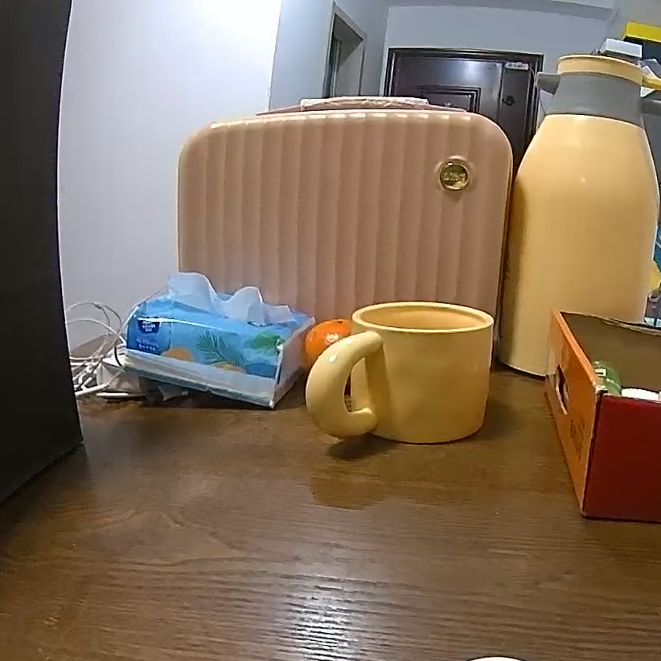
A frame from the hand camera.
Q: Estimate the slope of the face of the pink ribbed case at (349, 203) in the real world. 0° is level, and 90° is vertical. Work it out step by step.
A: Normal (right, down, forward): (-0.22, 0.22, -0.95)
Up: (-0.01, -0.97, -0.23)
Result: 89°
